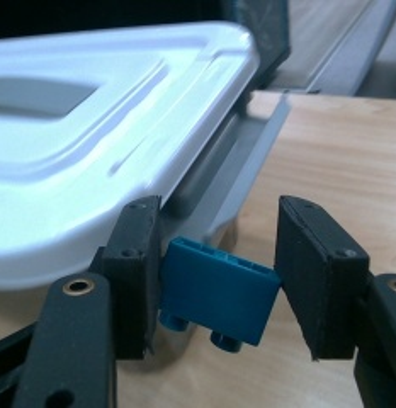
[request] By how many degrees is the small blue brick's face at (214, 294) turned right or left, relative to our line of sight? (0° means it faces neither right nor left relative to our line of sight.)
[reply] 4 degrees left
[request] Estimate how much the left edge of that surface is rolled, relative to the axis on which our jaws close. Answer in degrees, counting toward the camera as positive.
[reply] -8
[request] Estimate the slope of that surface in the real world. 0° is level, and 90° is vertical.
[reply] 52 degrees
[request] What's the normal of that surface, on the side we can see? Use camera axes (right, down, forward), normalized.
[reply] [-0.10, 0.07, -0.99]
